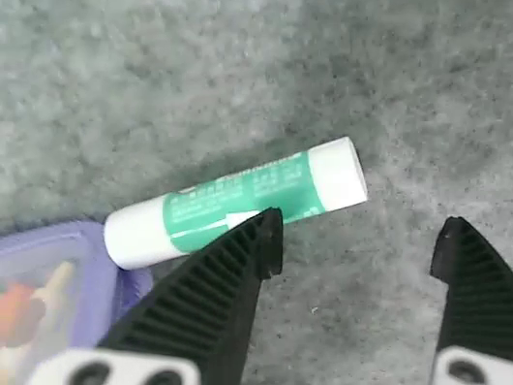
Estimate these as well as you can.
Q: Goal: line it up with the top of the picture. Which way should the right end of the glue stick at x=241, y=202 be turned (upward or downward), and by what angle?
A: Turn it 18 degrees downward.
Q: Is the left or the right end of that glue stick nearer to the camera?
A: The right end.
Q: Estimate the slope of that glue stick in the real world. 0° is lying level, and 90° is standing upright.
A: 1 degree.
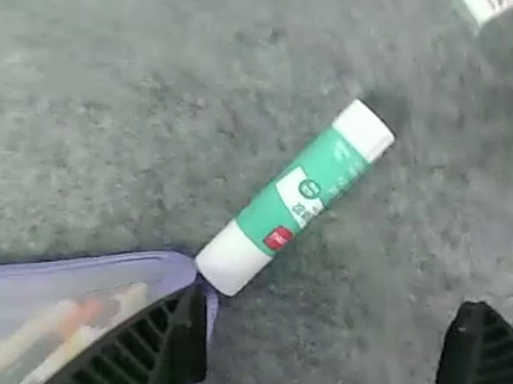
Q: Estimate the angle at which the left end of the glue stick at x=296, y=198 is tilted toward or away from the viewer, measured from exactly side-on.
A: 4 degrees away from the viewer.
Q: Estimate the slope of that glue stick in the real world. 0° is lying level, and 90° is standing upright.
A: 1 degree.
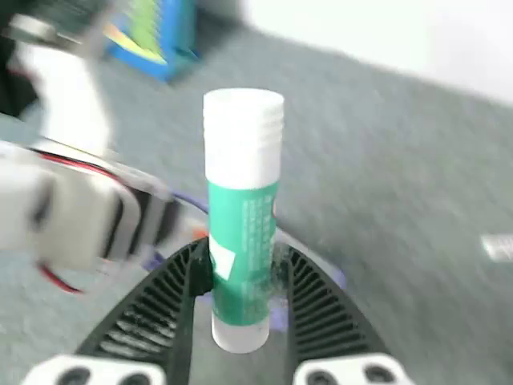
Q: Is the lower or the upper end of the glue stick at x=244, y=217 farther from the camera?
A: The lower end.
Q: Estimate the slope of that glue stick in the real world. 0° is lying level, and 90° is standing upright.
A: 54 degrees.
